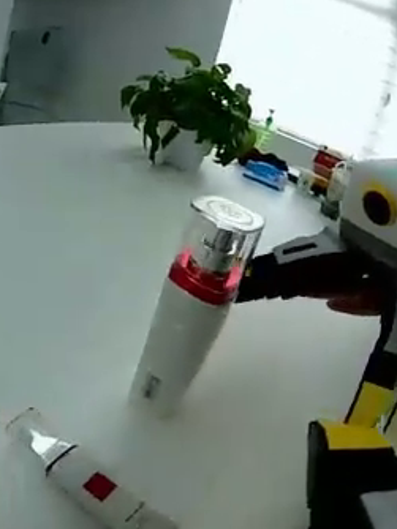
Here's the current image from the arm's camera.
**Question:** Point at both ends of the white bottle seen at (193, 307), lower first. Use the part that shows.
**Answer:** (149, 410) and (232, 201)

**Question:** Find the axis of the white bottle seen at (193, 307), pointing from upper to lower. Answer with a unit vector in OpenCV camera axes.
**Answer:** (-0.31, 0.86, 0.41)

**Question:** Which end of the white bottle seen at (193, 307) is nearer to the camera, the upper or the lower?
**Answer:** The upper end

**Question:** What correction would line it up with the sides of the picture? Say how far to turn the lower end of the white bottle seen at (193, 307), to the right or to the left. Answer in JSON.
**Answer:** {"turn": "right", "degrees": 22}

